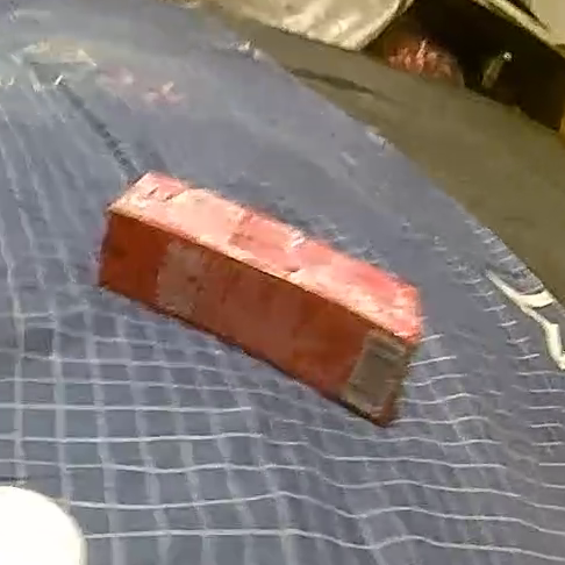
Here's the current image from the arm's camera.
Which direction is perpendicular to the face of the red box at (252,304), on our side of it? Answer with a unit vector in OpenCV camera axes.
x=-0.07, y=0.21, z=-0.97
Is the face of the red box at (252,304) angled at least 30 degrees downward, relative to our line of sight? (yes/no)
No
